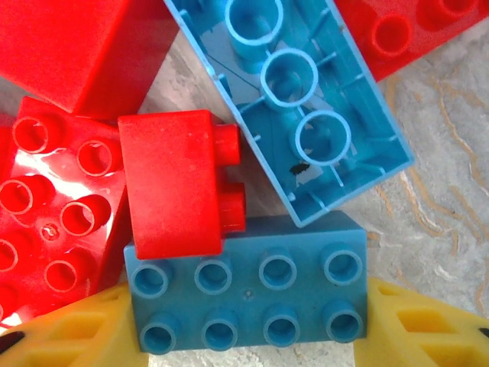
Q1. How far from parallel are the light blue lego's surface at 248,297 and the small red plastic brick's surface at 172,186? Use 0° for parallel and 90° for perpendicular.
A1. 1°.

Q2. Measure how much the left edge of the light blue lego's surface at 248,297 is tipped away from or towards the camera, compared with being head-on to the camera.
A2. 0°.

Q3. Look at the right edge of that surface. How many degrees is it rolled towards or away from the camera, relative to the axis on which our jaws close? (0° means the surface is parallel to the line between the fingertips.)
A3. 0°.

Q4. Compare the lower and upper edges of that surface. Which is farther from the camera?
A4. Lower.

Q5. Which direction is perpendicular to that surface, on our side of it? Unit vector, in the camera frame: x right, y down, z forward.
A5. x=-0.01, y=0.13, z=-0.99

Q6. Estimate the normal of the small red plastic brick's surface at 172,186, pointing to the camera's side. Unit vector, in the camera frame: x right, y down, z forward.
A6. x=-0.01, y=0.16, z=-0.99

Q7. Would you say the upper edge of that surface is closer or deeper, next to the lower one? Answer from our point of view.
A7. Closer.

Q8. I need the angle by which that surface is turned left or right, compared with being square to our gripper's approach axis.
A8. 0°.

